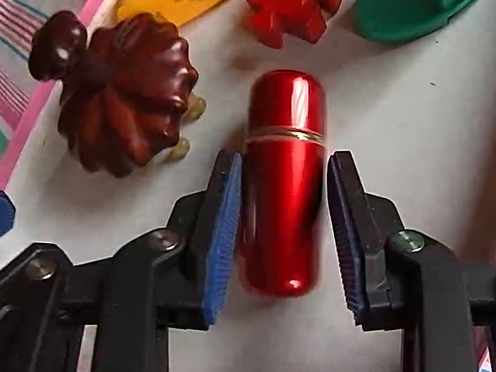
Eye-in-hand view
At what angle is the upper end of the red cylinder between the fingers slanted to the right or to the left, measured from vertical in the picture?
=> to the right by 4 degrees
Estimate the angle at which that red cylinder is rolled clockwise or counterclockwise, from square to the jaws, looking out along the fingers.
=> clockwise by 4 degrees
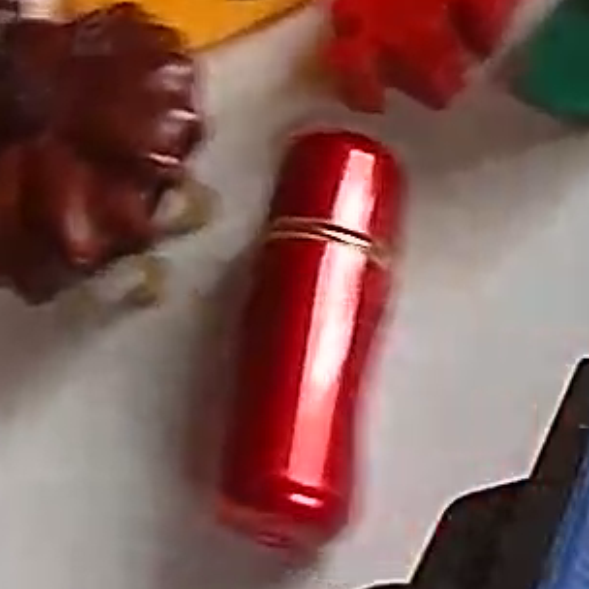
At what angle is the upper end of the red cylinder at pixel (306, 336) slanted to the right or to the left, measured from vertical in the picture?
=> to the right by 13 degrees
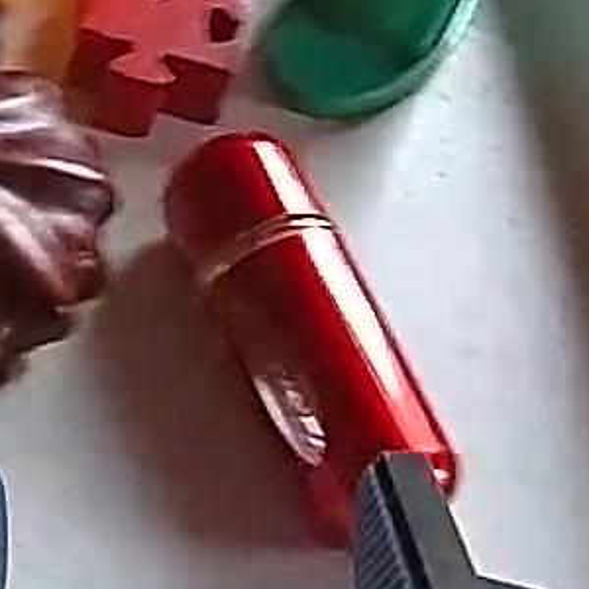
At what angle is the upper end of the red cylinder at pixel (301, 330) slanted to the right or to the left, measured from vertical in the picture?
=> to the left by 28 degrees
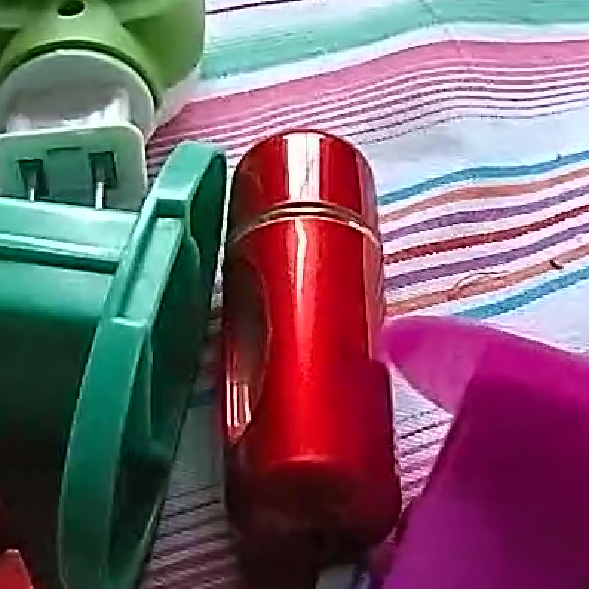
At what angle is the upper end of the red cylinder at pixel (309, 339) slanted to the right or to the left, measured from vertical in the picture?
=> to the left by 2 degrees
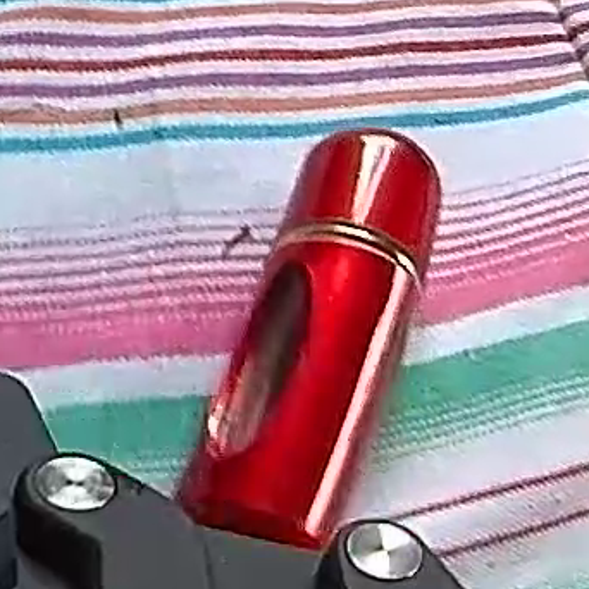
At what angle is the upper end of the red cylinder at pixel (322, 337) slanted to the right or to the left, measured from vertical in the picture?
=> to the right by 20 degrees
